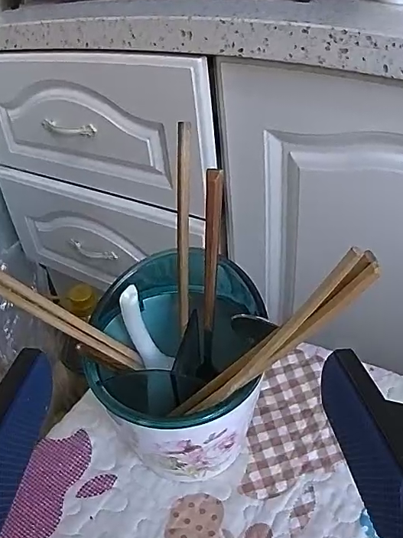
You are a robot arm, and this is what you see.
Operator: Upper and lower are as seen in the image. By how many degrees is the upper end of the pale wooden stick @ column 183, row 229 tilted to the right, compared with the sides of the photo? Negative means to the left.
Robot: 0
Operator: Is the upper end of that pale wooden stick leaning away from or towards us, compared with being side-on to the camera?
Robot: towards
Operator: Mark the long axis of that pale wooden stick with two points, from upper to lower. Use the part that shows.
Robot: column 183, row 121 and column 183, row 337
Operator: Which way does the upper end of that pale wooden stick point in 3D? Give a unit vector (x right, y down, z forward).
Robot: [0.01, -0.96, -0.27]
